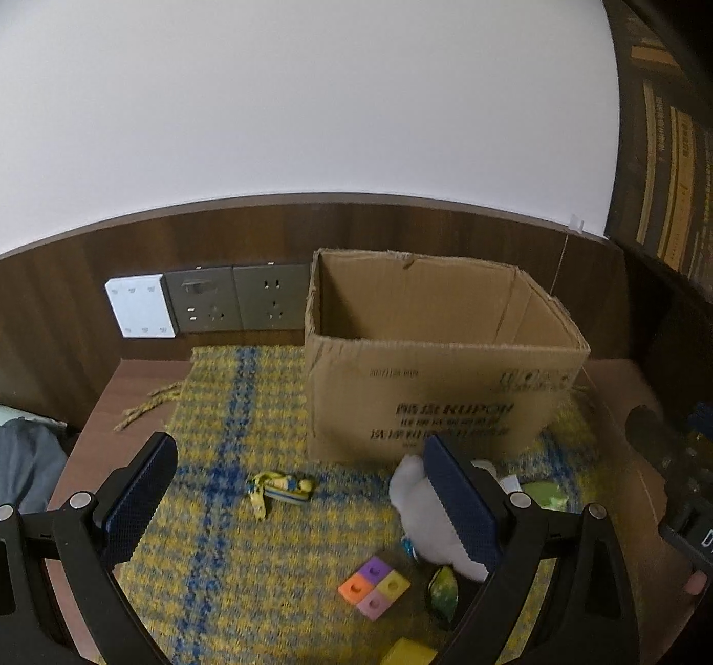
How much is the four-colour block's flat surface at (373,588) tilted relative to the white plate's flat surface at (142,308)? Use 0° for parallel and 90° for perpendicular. 89°
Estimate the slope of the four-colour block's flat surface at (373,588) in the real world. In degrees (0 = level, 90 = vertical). 2°
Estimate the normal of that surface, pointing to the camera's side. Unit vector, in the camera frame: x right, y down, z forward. (0.03, -0.81, -0.59)
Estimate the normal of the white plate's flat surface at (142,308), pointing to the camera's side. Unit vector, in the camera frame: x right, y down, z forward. (0.09, 0.58, -0.81)
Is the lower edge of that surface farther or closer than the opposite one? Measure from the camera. Farther
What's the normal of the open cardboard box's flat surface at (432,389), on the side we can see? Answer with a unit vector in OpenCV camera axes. (0.04, 0.60, -0.80)
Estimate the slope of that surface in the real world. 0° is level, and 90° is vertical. 90°
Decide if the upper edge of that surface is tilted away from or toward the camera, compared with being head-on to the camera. Toward
